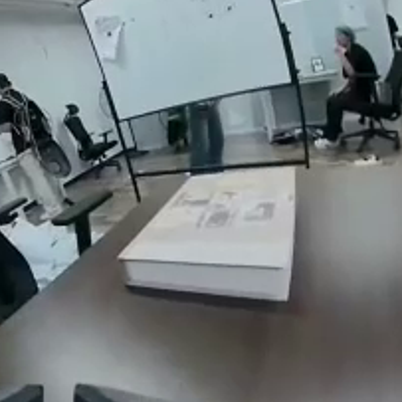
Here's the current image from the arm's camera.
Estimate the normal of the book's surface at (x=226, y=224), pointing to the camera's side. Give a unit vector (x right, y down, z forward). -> x=-0.17, y=-0.92, z=-0.36
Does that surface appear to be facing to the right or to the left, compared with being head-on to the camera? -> To the left.
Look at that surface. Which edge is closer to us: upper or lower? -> The lower edge.
